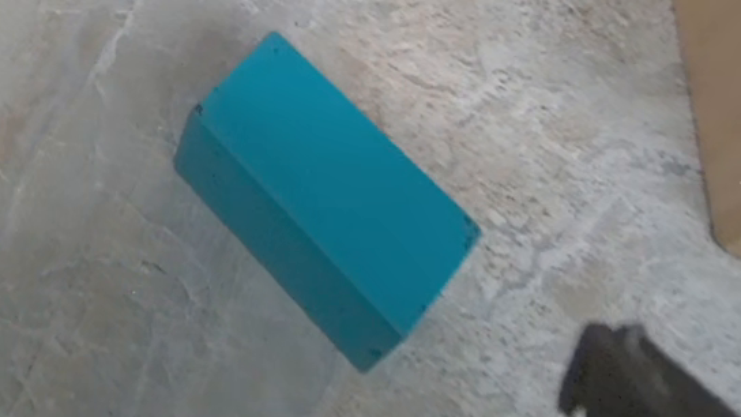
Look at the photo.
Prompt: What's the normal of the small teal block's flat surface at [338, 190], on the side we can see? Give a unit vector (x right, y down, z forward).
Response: x=0.13, y=-0.18, z=-0.98

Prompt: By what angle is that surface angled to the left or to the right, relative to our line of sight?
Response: Right by 6°

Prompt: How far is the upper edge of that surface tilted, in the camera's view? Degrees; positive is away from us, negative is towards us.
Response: 11

